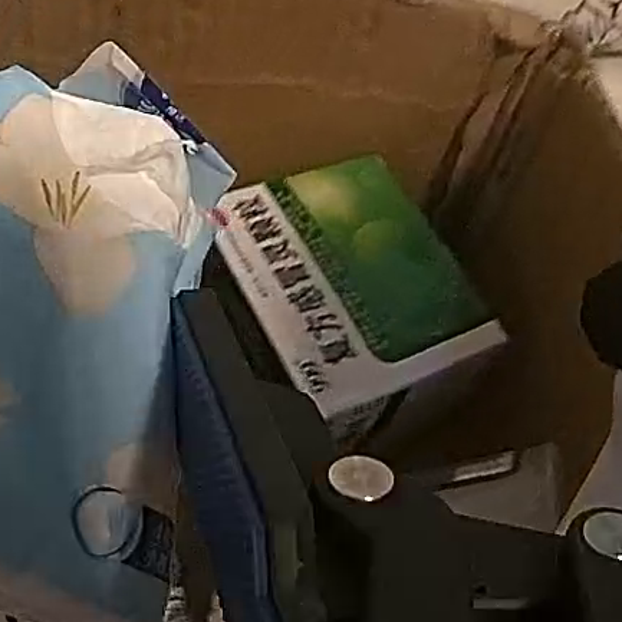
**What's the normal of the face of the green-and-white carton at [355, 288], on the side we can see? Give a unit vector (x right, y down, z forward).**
x=0.26, y=-0.56, z=-0.79

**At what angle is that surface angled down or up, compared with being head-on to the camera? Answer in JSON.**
{"direction": "up", "degrees": 37}

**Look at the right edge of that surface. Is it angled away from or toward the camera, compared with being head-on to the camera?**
Away.

